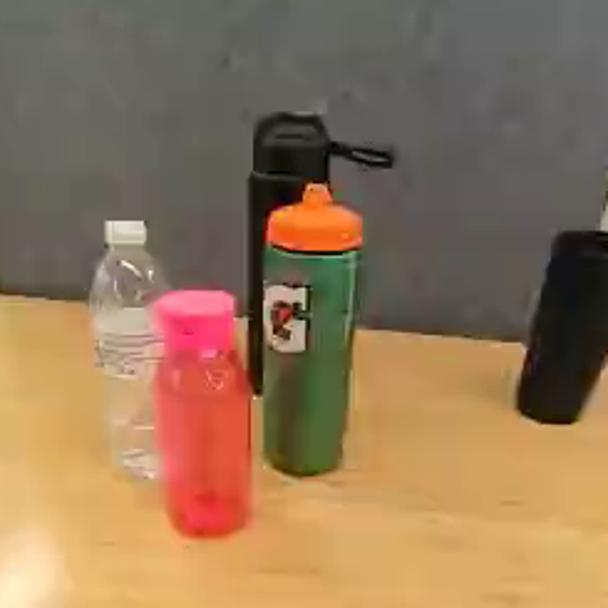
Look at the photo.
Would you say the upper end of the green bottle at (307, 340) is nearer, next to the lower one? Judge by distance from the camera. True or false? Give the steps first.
Ends: upper (315, 184); lower (300, 475)
Axis, lower to upper (right, down, forward): x=0.04, y=-0.95, z=-0.30
Result: true
